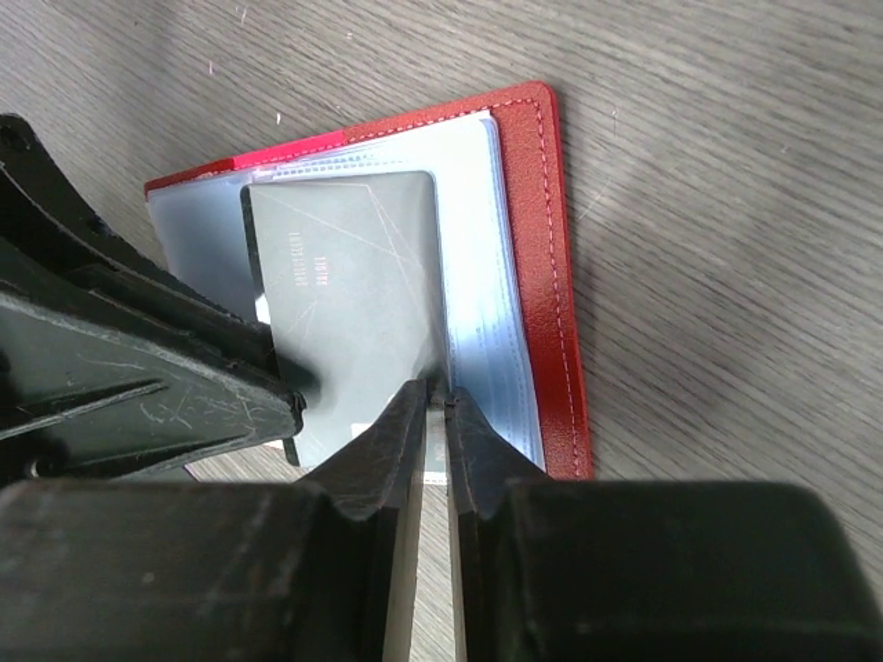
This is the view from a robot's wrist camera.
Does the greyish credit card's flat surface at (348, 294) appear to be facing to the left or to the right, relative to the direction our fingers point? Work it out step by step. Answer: Normal (right, down, forward): [-0.43, 0.27, -0.86]
Fingers: [0.01, -0.77, 0.64]
Result: Left.
